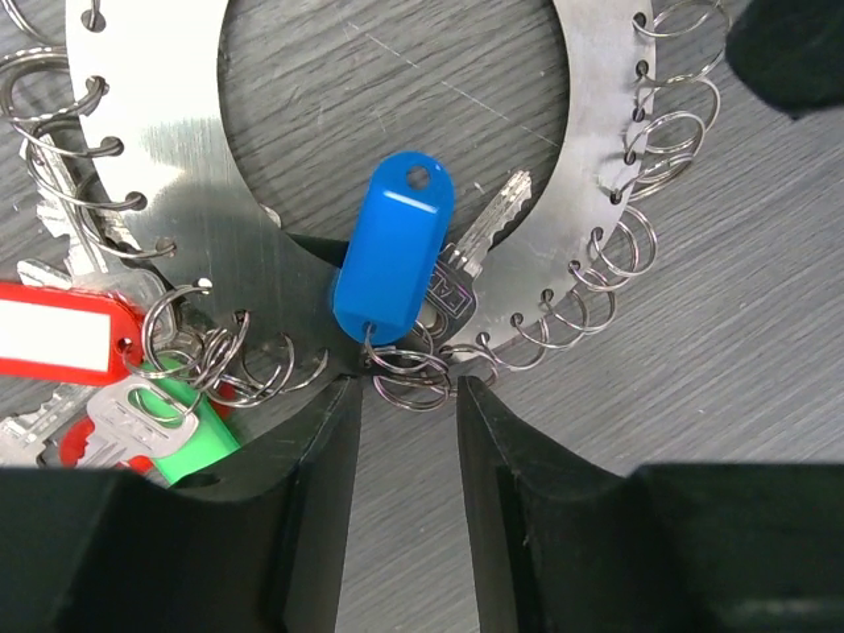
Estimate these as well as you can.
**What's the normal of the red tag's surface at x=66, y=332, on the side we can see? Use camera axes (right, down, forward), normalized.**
x=0.18, y=0.18, z=-0.97

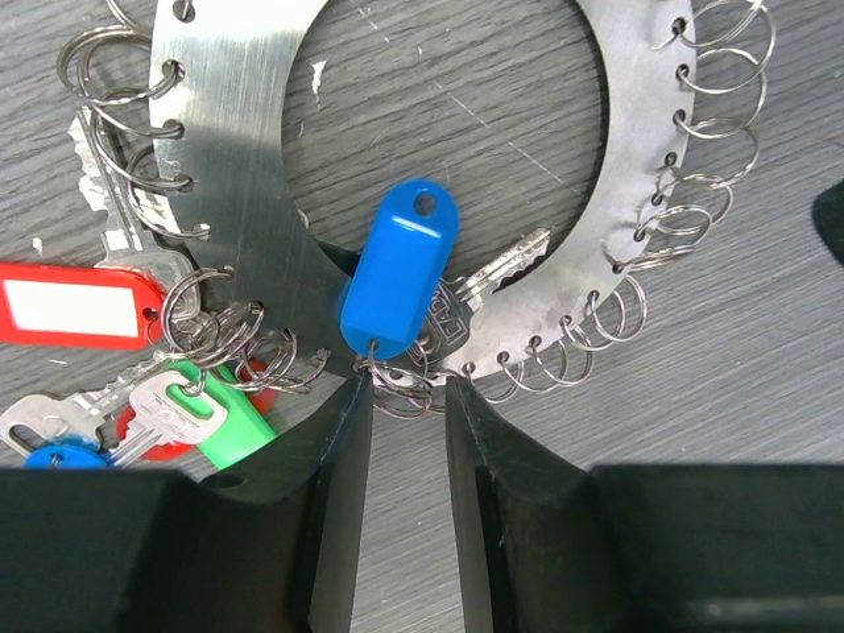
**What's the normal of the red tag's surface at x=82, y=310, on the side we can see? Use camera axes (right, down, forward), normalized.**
x=0.20, y=0.44, z=-0.87

